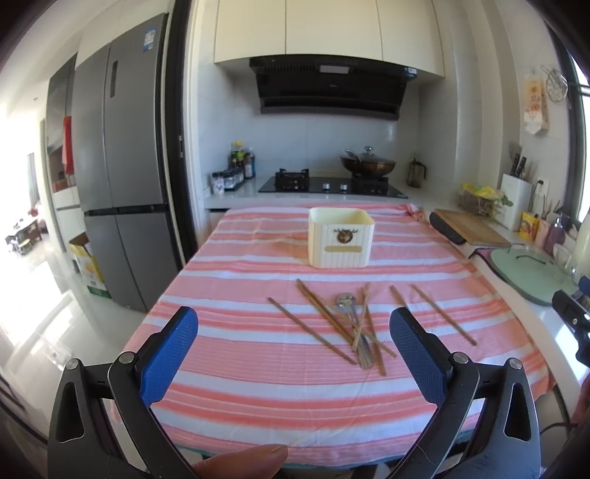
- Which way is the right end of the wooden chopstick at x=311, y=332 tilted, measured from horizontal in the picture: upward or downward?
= downward
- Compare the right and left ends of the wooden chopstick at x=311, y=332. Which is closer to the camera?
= the right end
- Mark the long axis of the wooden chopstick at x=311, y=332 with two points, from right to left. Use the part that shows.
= x=357, y=364 and x=267, y=297
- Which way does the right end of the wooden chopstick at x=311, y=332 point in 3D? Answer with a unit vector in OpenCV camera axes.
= (0.67, 0.33, -0.67)
